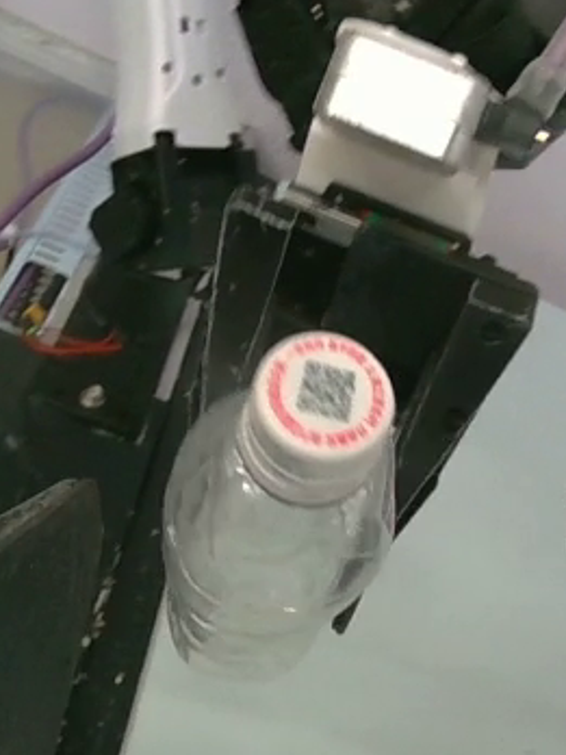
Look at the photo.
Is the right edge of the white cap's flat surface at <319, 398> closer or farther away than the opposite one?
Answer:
Farther away.
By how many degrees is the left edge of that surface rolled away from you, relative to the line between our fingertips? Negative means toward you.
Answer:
-9
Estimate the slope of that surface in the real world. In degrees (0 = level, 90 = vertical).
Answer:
19°.
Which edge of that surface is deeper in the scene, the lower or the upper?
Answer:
The upper edge.
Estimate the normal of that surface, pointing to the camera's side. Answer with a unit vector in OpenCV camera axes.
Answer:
(0.10, -0.54, -0.84)
